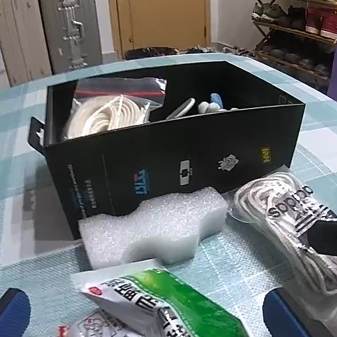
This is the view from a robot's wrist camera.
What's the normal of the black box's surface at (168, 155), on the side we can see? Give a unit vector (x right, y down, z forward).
x=0.35, y=0.53, z=-0.77

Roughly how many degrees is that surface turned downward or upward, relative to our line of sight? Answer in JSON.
{"direction": "down", "degrees": 32}

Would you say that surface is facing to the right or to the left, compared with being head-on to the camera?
Right.

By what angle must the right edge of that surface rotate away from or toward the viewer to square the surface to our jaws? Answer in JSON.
{"turn": "toward", "degrees": 17}

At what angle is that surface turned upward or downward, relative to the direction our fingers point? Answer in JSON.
{"direction": "down", "degrees": 27}

